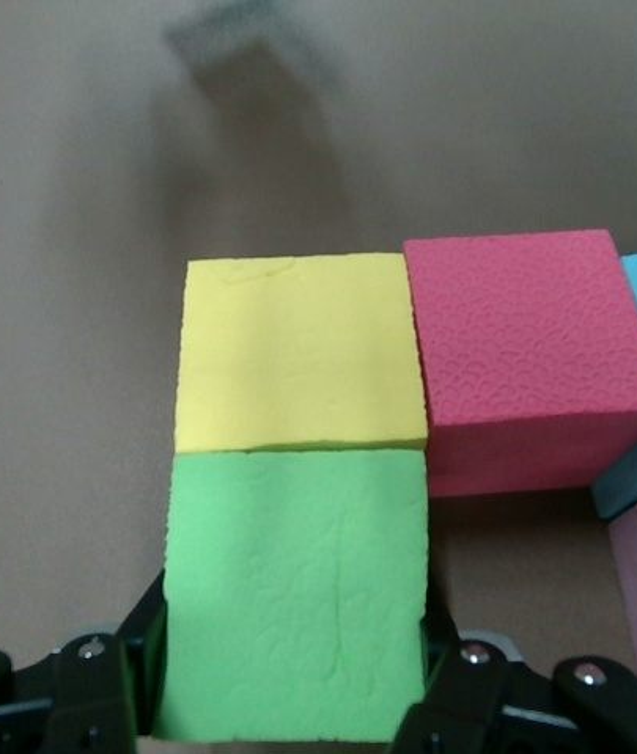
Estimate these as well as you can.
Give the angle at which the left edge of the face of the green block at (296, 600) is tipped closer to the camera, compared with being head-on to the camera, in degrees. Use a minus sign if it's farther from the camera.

-4

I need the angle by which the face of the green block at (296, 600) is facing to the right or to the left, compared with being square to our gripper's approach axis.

Right by 1 degree.

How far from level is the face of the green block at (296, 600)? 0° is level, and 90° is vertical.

3 degrees.

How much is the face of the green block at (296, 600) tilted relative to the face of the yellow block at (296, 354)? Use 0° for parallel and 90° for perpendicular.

5 degrees.

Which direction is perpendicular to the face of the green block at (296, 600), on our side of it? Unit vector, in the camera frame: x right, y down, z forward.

(-0.03, -0.41, -0.91)

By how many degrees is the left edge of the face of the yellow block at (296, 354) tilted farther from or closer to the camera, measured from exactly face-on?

Farther by 4 degrees.

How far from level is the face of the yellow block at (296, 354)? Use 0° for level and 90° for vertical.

1 degree.

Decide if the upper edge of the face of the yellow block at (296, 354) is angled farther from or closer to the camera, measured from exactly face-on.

Farther.

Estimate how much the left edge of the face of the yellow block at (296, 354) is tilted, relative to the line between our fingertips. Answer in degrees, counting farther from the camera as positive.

0

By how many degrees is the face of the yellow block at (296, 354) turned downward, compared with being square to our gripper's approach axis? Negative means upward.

-33

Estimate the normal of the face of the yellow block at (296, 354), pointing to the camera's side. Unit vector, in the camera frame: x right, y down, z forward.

(-0.03, -0.48, -0.87)

